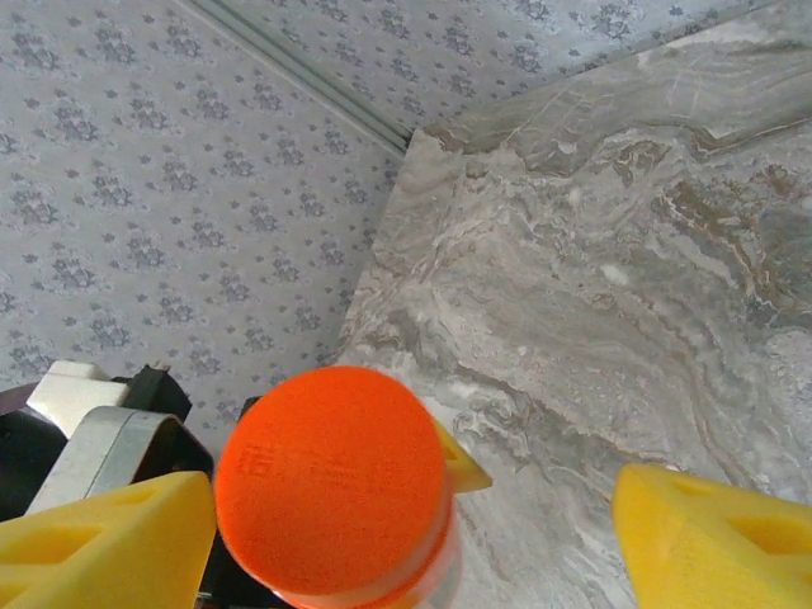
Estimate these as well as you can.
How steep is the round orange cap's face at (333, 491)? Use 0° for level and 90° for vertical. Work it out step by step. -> Normal (right, down, forward): (-0.04, -0.55, -0.84)
Up: (-0.74, -0.36, -0.57)
Result: 45°.
